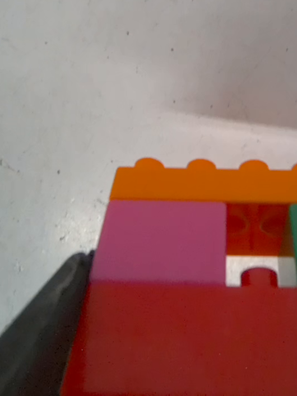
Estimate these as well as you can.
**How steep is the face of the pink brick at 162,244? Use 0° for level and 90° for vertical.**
61 degrees.

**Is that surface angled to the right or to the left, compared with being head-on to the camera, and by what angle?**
To the left by 5 degrees.

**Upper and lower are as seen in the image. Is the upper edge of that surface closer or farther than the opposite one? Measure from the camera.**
Farther.

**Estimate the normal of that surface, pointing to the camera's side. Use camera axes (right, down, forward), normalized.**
[-0.09, -0.59, -0.80]

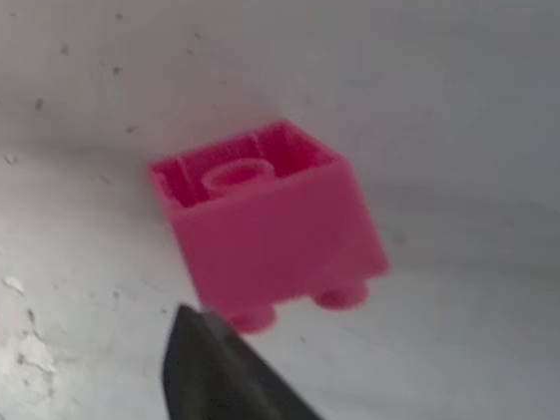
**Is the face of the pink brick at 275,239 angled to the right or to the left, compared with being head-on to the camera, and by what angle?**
To the right by 15 degrees.

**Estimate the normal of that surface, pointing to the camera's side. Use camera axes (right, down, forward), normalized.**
[0.25, 0.28, -0.93]

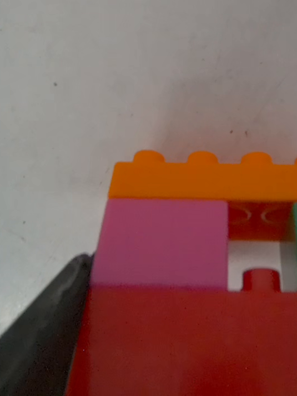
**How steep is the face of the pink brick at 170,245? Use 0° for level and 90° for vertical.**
42 degrees.

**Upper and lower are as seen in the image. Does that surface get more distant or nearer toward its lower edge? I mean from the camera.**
Nearer.

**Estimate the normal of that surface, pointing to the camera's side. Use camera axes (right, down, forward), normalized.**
[-0.16, -0.37, -0.91]

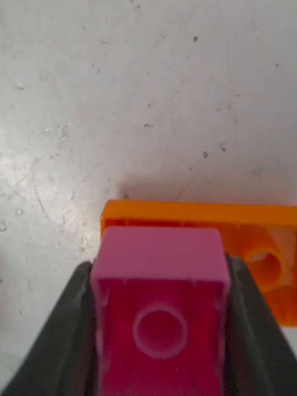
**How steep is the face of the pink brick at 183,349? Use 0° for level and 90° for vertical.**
7 degrees.

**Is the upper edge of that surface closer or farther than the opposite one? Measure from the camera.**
Closer.

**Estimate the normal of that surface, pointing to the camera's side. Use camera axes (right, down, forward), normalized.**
[-0.02, 0.32, -0.95]

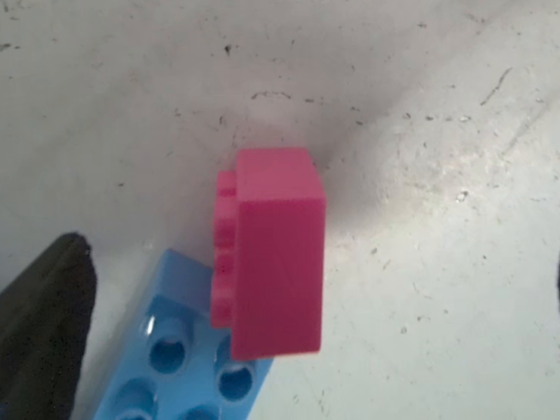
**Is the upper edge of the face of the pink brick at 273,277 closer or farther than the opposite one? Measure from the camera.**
Closer.

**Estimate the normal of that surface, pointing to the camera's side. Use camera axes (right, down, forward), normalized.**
[0.13, 0.40, -0.91]

